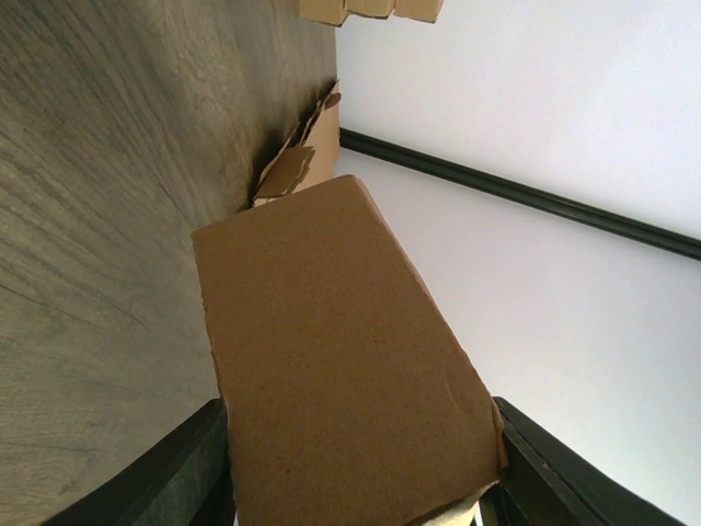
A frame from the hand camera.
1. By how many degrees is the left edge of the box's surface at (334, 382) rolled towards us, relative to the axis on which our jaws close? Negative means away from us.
-5
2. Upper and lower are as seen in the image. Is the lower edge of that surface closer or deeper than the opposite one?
Closer.
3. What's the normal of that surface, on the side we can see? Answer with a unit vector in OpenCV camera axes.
(-0.11, -0.60, -0.79)
